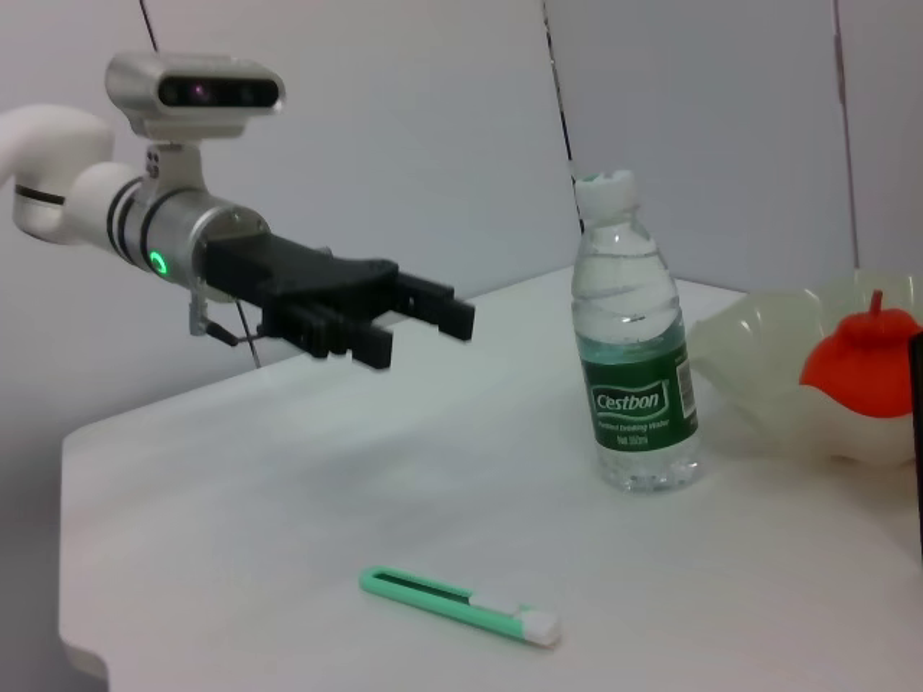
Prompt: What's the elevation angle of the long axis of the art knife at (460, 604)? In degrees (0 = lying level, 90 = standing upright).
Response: 3°.

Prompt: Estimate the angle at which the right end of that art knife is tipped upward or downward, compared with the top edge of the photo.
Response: Down by 17°.

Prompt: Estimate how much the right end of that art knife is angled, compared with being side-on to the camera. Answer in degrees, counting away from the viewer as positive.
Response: -42

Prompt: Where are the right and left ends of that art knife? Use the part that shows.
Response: (560, 634) and (361, 574)

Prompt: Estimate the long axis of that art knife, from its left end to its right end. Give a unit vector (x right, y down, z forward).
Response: [0.72, 0.01, -0.70]

